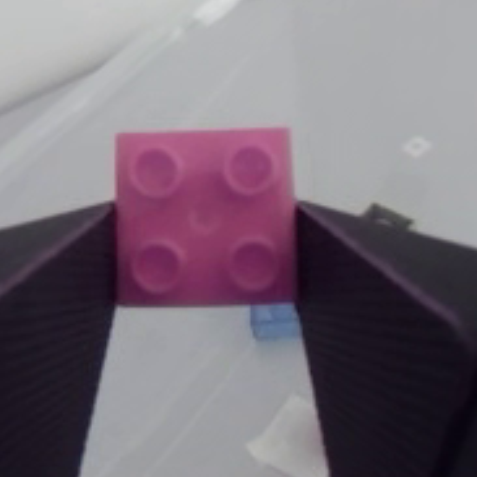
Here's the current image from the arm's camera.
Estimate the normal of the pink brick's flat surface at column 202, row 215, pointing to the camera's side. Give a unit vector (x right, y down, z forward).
(0.04, 0.07, -1.00)
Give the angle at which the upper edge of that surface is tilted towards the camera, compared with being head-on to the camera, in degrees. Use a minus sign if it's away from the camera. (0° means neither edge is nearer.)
2
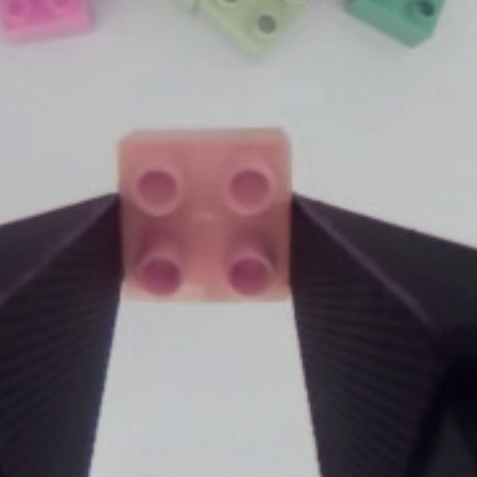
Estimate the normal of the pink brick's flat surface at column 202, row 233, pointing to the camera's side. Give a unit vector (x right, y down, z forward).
(0.10, 0.22, -0.97)
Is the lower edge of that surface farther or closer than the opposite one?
Farther
